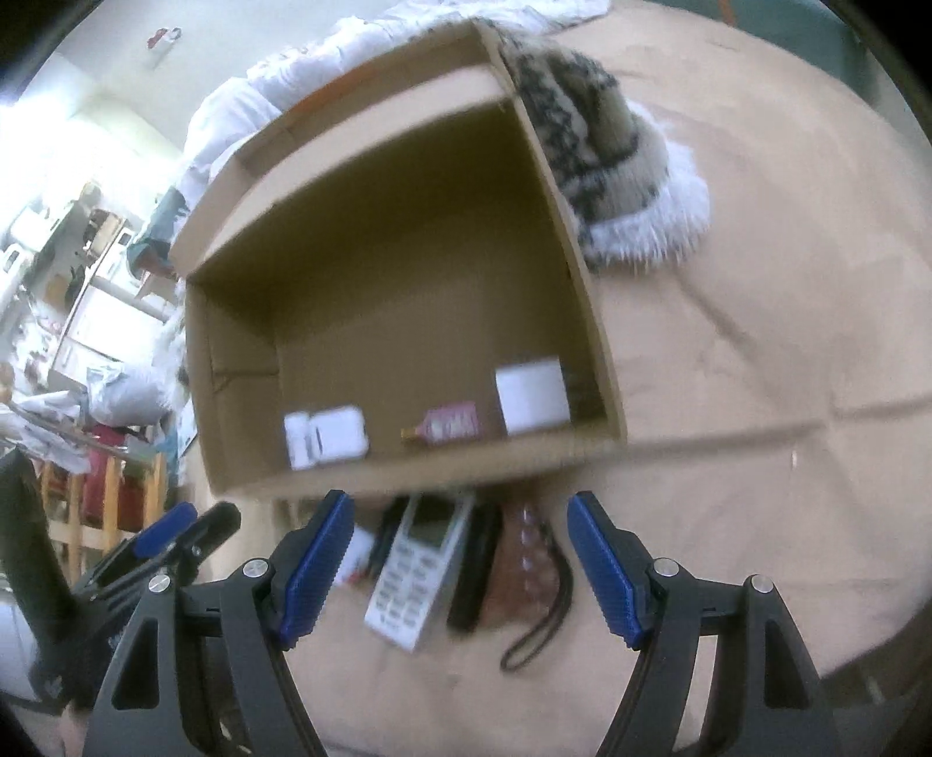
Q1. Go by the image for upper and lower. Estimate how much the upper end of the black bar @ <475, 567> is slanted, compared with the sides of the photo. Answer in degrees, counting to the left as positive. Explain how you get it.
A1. Ends: upper <490, 501>; lower <460, 633>
Result: -13

